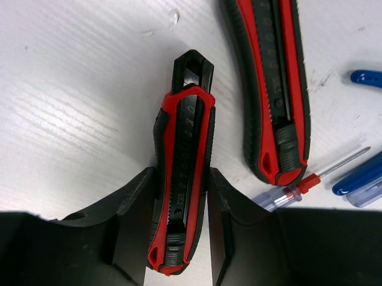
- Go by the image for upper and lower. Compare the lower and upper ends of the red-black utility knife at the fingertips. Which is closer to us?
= upper
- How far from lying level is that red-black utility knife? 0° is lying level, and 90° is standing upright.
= 2°
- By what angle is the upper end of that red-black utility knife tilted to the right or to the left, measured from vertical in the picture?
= 6° right
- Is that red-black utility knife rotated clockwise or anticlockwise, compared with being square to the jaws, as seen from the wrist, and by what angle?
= 7° clockwise
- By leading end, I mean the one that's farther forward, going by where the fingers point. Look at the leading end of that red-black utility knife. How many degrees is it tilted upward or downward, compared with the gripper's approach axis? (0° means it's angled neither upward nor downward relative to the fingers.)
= 63° up
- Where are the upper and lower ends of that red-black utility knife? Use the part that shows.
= (196, 50) and (171, 276)
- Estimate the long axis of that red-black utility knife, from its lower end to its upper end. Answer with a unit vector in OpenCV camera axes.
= (0.11, -0.92, -0.38)
